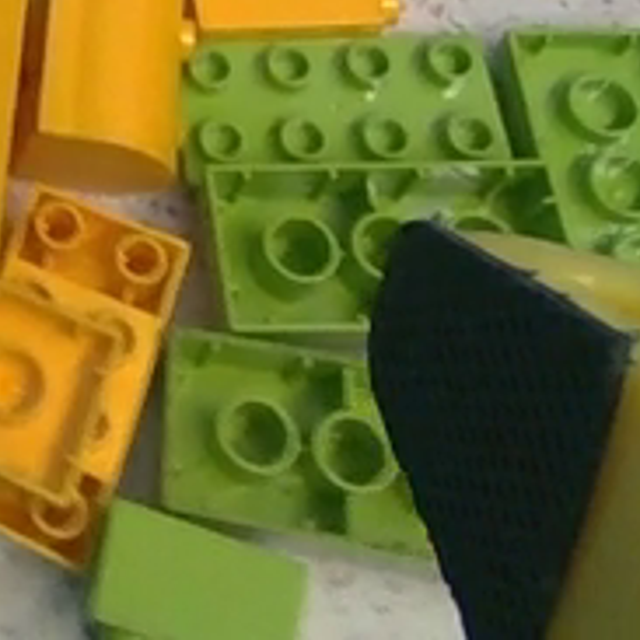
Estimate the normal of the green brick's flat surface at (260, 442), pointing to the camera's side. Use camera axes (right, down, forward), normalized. x=0.04, y=-0.30, z=-0.95
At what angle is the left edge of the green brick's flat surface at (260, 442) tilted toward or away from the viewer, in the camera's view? 0°
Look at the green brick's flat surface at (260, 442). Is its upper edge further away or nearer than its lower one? Further away
